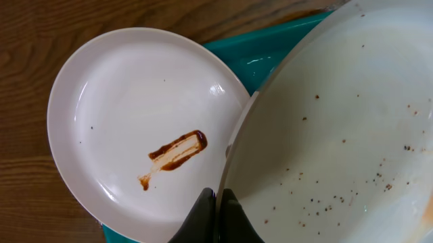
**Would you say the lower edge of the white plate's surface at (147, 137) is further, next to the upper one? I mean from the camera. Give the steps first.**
Normal (right, down, forward): x=-0.22, y=0.21, z=-0.95
Result: Yes

